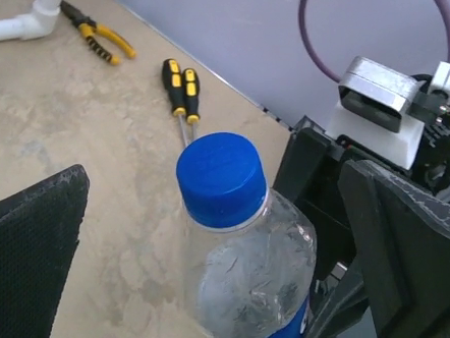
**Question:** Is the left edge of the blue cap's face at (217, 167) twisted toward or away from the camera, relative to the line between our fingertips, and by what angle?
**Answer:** Away by 3°.

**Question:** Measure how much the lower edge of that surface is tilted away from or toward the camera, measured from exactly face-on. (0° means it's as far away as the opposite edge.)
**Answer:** Toward by 33°.

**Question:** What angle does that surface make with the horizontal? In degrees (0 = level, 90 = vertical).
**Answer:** 35°.

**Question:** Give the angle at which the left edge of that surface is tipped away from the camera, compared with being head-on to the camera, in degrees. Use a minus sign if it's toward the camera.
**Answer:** 6

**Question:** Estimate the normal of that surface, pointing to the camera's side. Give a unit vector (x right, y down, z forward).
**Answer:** [-0.08, -0.54, -0.84]

